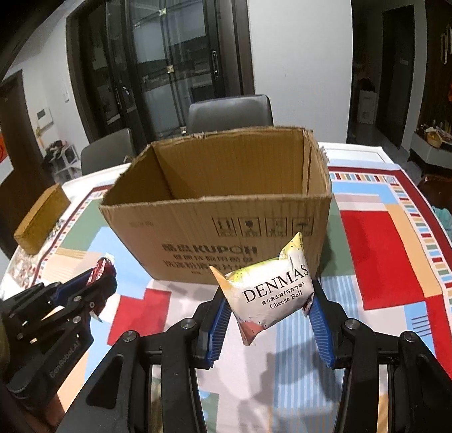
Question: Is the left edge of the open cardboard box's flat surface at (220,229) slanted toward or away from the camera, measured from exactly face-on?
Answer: Away

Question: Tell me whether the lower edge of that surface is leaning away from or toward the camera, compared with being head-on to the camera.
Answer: Away

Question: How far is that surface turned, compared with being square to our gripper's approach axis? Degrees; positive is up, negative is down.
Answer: -34

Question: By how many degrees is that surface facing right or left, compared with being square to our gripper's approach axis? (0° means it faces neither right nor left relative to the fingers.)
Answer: Left by 3°

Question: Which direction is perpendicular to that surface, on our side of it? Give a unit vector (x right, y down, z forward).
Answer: x=-0.19, y=0.71, z=-0.68

